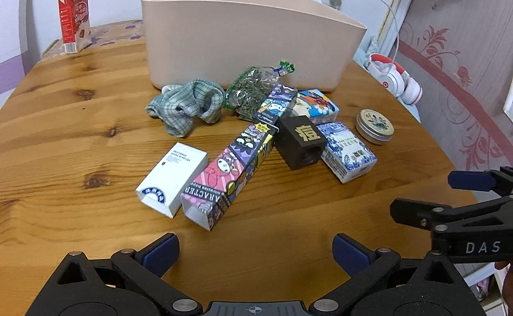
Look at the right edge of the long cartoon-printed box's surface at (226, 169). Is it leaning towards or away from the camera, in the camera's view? away from the camera
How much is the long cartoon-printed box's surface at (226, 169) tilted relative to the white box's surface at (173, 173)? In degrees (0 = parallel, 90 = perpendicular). 9 deg
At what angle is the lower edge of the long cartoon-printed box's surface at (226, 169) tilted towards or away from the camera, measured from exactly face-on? 38 deg towards the camera
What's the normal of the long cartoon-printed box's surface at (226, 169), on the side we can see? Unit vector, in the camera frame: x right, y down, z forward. x=0.25, y=-0.65, z=-0.72
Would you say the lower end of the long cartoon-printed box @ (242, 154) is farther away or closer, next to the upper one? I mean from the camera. closer
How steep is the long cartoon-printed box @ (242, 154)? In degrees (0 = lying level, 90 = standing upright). 3 deg
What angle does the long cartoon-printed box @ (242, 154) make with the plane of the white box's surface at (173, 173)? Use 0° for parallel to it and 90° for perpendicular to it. 3 deg
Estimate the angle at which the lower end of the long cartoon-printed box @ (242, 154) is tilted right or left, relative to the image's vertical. 36 deg left
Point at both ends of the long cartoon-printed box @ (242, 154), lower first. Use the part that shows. (194, 222) and (292, 87)
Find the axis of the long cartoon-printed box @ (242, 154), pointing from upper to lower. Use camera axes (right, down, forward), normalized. x=-0.42, y=0.64, z=-0.64
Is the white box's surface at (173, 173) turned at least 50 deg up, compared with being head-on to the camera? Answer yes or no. no
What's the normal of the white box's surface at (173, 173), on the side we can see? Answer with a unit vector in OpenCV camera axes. x=0.11, y=-0.71, z=-0.70
